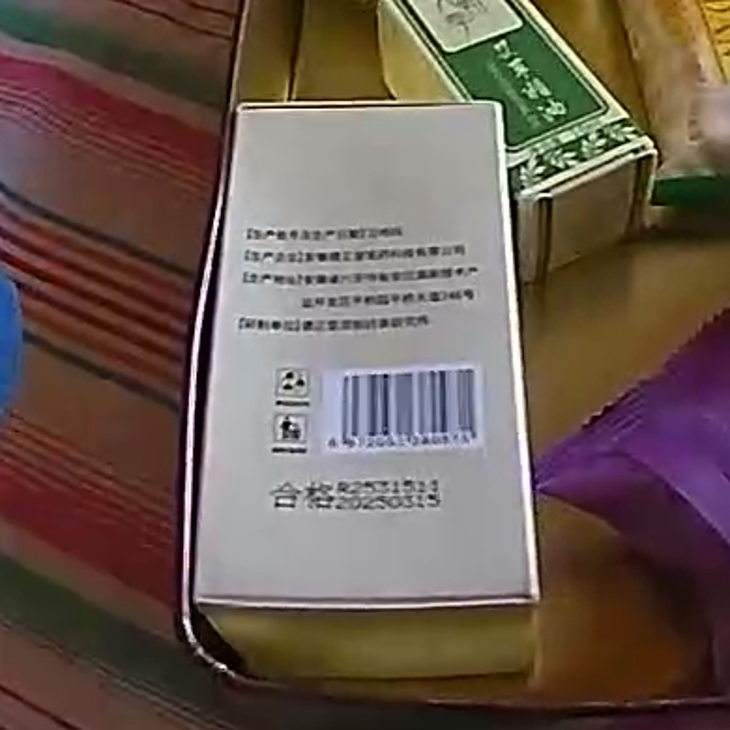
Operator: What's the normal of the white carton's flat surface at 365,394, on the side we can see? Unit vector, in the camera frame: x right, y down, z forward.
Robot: [-0.10, -0.46, -0.88]
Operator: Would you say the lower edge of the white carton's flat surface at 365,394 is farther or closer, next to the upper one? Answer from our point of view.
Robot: Closer
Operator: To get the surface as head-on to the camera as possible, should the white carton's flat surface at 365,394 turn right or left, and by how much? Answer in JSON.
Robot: {"turn": "right", "degrees": 6}
